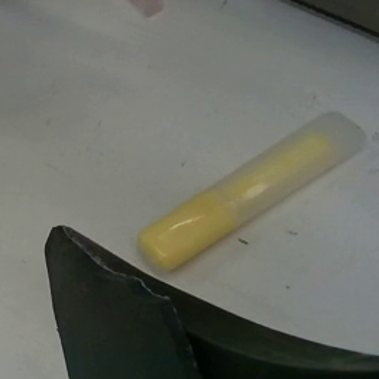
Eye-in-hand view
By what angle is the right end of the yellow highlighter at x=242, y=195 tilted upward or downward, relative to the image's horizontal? up by 33°
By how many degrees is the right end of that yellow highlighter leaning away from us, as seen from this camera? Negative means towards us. 24
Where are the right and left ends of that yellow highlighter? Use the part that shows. x=356, y=123 and x=145, y=257
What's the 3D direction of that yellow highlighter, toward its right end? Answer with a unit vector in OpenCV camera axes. x=0.77, y=-0.54, z=0.34
